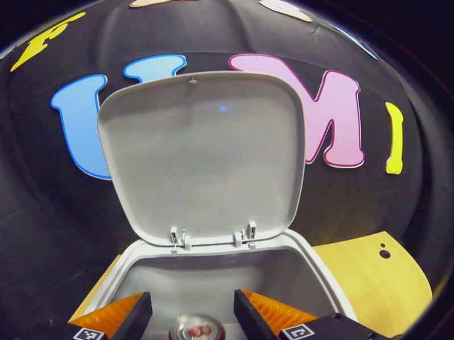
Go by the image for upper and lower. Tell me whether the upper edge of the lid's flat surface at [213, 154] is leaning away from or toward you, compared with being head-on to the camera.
Toward
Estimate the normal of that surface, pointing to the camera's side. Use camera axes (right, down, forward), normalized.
(0.15, 0.32, -0.93)
